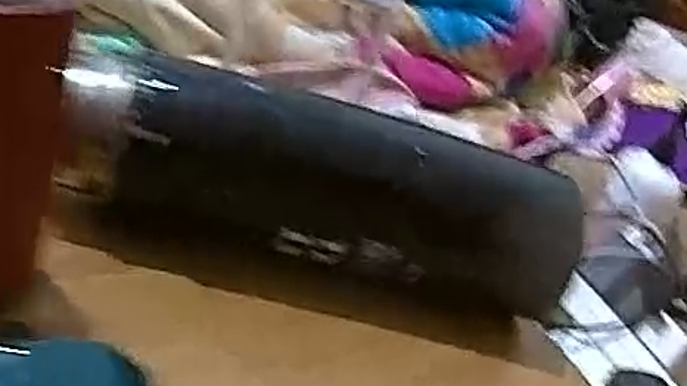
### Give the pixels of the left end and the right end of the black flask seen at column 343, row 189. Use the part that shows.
column 102, row 119 and column 577, row 272

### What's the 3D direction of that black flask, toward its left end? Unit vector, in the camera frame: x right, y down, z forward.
(-0.91, -0.27, -0.30)

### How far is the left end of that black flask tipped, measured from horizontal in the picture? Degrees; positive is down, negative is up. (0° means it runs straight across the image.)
-18

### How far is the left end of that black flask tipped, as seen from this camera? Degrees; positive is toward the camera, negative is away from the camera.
19

